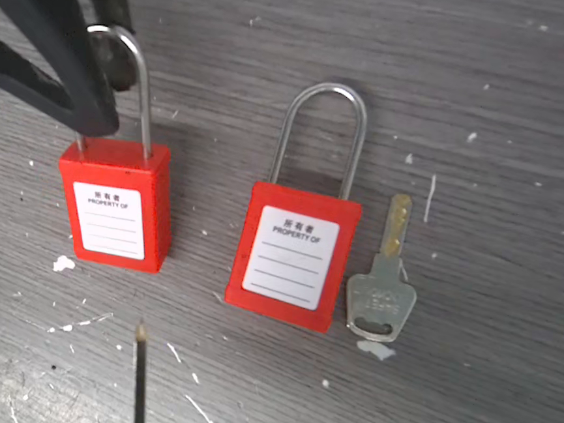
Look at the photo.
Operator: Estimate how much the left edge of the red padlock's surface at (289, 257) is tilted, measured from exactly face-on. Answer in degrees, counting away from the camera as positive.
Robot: -2
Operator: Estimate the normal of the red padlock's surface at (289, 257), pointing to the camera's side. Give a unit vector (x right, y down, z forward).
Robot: x=0.01, y=-0.15, z=-0.99
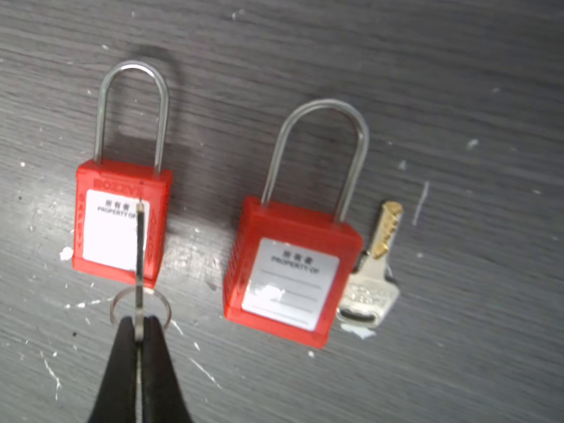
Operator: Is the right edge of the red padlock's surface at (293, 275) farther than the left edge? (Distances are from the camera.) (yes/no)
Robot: yes
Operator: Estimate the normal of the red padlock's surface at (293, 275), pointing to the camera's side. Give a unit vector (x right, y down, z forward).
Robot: x=0.18, y=0.35, z=-0.92
